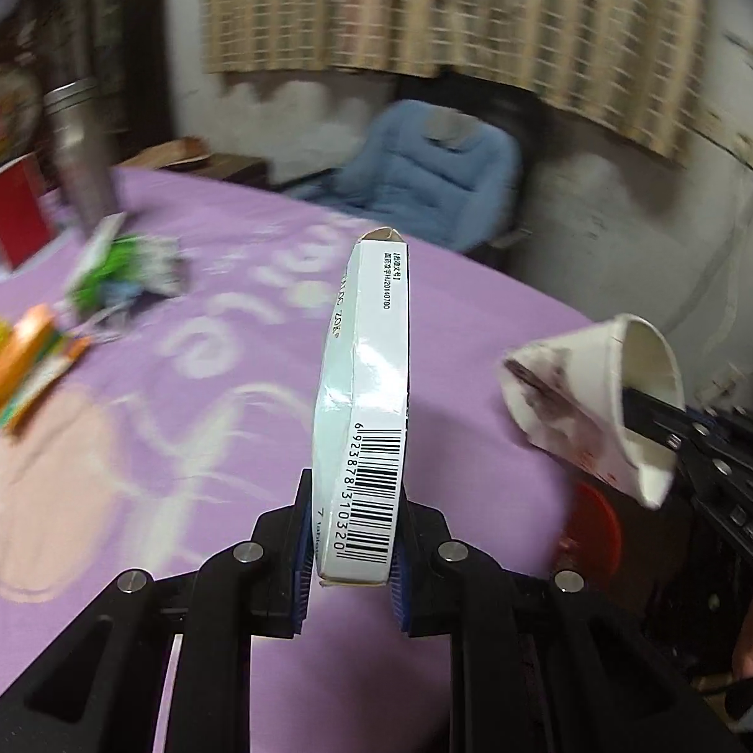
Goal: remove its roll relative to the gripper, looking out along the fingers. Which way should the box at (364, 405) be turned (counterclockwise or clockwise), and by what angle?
Turn it counterclockwise by 6°
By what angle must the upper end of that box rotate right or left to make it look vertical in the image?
Turn it left by 4°
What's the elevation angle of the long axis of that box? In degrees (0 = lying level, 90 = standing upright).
17°
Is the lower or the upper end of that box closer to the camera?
Lower
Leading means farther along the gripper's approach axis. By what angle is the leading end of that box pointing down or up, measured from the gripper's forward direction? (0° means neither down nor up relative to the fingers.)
Up by 53°
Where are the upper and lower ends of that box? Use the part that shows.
(376, 226) and (349, 584)
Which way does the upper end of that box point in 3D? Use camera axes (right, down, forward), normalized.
[0.06, -0.92, 0.39]
